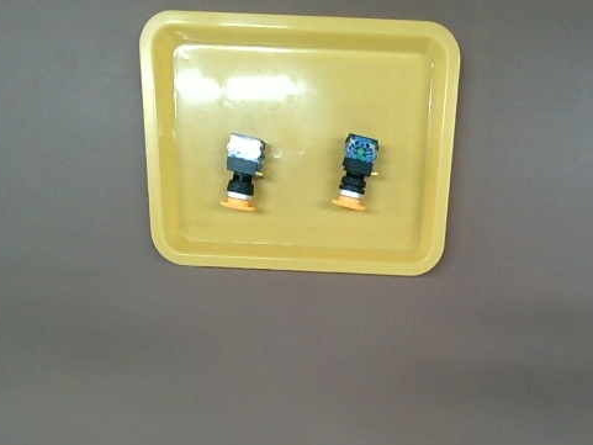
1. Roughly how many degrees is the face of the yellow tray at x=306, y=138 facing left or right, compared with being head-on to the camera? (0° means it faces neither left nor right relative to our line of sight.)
Left by 7 degrees
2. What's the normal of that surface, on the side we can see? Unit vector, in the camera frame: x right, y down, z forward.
(-0.15, 0.10, -0.98)
